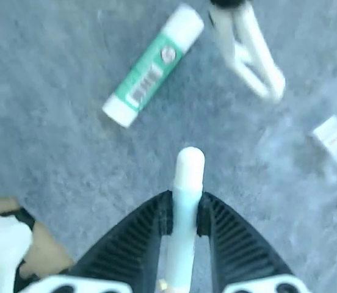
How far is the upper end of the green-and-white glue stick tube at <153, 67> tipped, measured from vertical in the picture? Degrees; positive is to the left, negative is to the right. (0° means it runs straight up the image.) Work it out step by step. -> Ends: upper <194, 9>; lower <113, 121>
Result: -36
